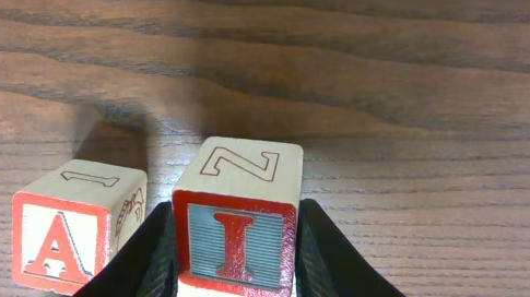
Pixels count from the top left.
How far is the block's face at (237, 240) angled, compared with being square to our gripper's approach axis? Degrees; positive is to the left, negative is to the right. 11
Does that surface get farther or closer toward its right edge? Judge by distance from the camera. Closer.
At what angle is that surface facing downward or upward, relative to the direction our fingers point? 10° upward.
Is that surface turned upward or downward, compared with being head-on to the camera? Downward.
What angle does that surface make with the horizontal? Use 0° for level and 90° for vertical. 8°.
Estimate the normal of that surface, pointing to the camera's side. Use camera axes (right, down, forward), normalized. (-0.11, 0.38, -0.92)
